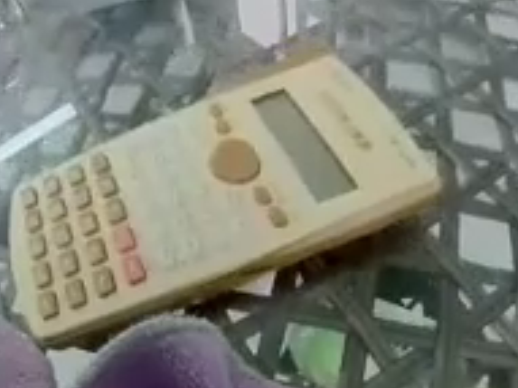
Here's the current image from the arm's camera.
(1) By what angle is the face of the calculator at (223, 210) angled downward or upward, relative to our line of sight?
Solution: 32 deg up
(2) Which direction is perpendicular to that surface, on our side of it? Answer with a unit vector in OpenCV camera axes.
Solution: x=-0.04, y=-0.56, z=-0.83
